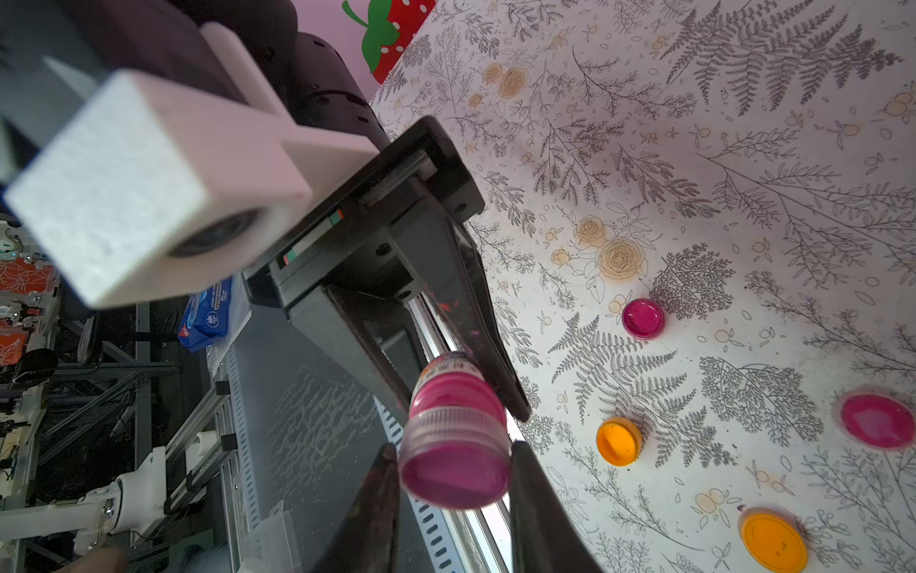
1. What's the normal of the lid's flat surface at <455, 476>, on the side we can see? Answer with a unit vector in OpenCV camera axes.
(-0.01, 0.37, -0.93)
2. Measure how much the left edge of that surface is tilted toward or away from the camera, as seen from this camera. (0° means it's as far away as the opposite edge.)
1° away.
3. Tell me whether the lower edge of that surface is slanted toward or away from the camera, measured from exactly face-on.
Away.
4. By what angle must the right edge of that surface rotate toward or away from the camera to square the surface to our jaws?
Turn it 1° away from the camera.
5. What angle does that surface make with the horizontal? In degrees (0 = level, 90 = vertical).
42°.
